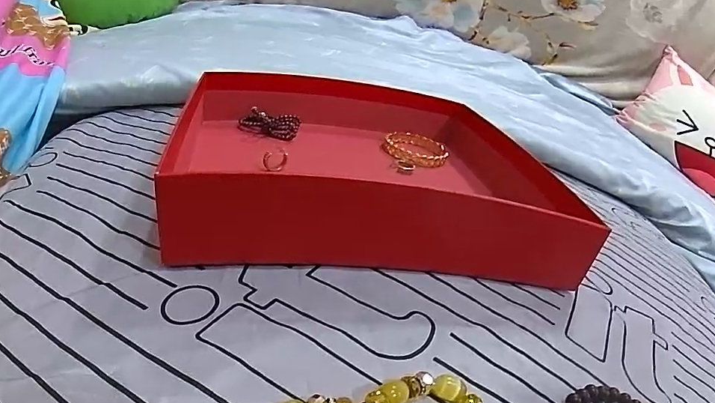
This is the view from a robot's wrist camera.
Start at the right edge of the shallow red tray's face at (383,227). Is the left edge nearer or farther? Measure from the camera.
nearer

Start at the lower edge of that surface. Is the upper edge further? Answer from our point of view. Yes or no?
no

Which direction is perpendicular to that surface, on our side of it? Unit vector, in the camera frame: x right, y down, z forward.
x=0.18, y=0.50, z=-0.85

